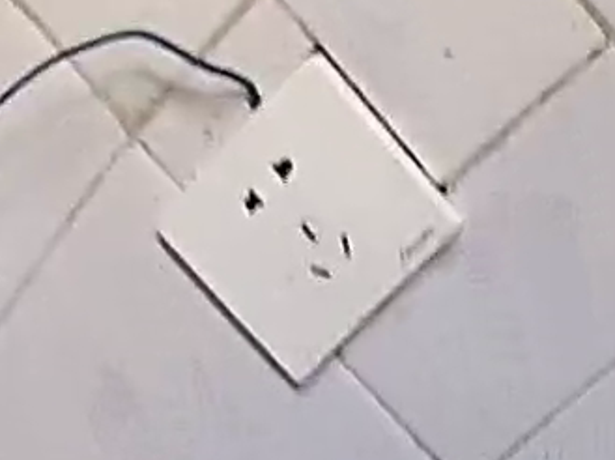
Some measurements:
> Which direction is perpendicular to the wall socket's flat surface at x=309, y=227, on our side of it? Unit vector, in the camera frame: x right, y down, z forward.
(-0.39, 0.23, -0.89)
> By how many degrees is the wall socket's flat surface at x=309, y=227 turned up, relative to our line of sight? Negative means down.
-14
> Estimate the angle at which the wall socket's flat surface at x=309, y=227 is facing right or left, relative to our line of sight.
left by 24°
